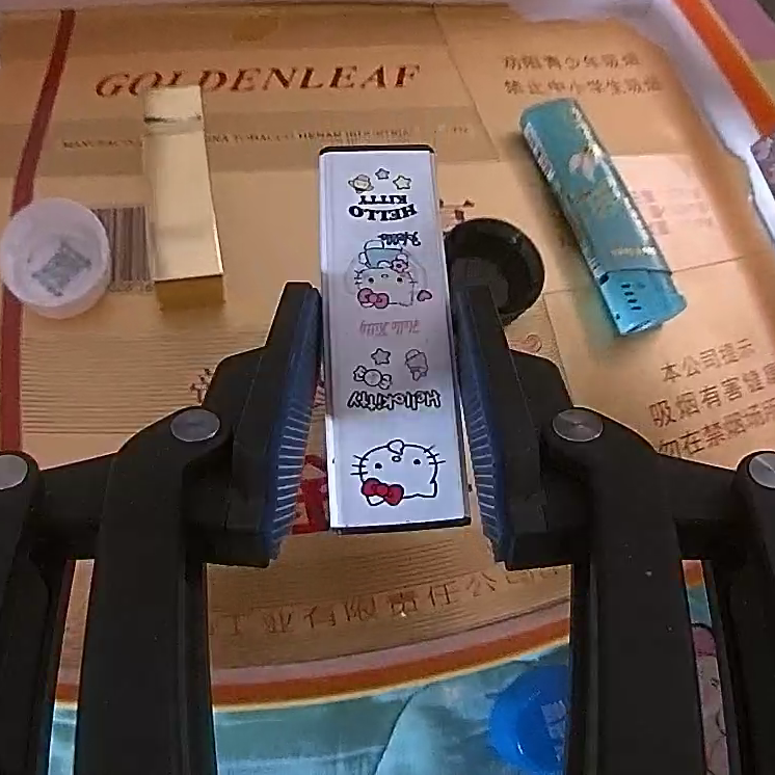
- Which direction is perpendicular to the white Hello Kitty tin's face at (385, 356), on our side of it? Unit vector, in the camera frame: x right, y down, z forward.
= x=0.06, y=-0.16, z=-0.99
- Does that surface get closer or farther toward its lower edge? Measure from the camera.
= closer
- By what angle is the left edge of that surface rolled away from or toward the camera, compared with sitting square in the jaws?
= toward by 3 degrees
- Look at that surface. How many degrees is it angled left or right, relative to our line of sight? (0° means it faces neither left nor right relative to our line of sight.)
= right by 3 degrees
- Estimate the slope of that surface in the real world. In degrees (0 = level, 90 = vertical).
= 11 degrees
